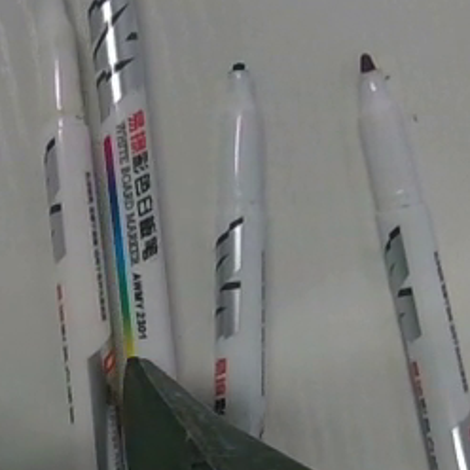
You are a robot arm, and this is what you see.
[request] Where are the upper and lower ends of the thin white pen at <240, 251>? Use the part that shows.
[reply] <240, 63> and <240, 435>
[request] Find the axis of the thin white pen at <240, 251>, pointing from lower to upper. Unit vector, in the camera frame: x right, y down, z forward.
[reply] x=-0.01, y=-1.00, z=0.08
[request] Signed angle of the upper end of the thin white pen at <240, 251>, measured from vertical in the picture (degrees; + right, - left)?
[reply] 0
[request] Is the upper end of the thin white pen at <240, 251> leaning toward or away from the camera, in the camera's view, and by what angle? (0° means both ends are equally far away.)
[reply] Away from the camera by 3 degrees.
